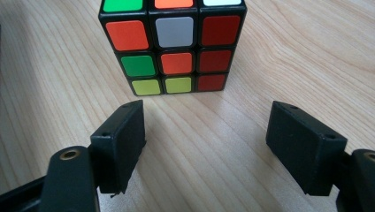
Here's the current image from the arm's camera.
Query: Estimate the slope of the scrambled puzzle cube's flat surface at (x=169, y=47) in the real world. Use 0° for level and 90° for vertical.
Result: 90 deg
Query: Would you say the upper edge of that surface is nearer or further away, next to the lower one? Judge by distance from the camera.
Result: nearer
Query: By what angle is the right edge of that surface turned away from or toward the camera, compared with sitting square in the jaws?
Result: away by 5 deg
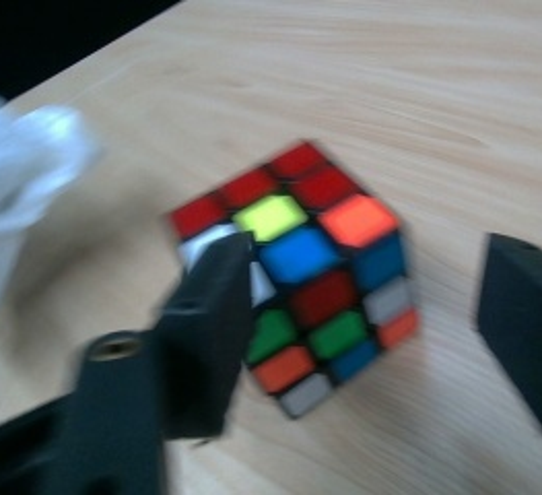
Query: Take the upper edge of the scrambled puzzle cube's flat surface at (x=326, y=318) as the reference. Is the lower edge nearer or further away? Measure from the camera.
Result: further away
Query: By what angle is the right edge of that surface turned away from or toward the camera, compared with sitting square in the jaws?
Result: away by 27 deg
